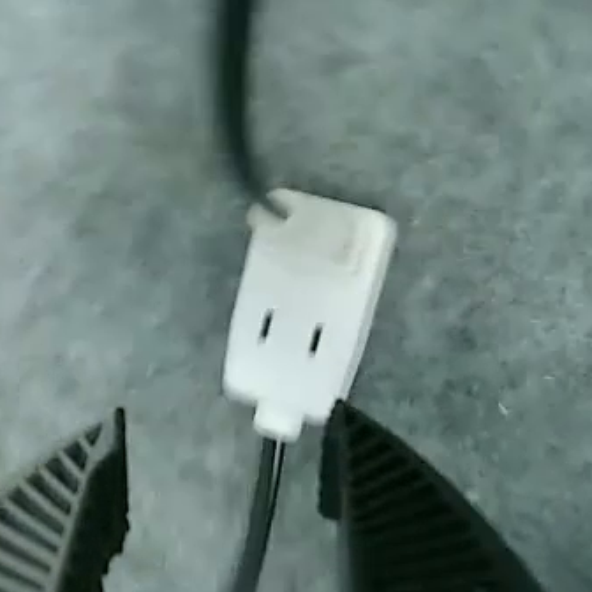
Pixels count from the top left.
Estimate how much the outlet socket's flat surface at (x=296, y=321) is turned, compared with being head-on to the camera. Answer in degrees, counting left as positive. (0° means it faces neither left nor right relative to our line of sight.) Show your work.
Normal (right, down, forward): x=-0.27, y=-0.07, z=-0.96
Result: 16
